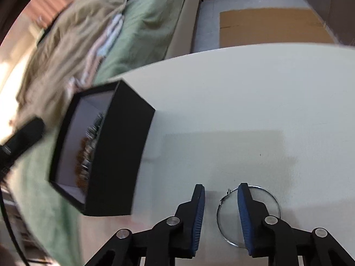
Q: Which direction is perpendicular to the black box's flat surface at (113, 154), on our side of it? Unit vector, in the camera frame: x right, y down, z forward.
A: [0.87, 0.07, -0.48]
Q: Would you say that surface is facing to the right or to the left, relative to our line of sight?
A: Right
